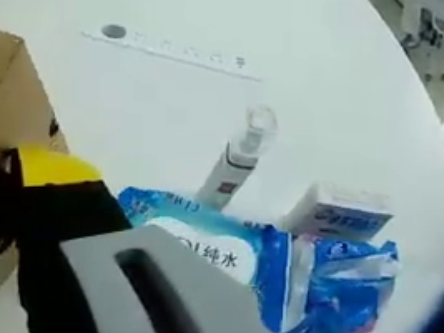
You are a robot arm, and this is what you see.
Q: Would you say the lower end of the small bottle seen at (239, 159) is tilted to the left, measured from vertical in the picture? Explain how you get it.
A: Ends: lower (205, 206); upper (270, 109)
Result: Yep.
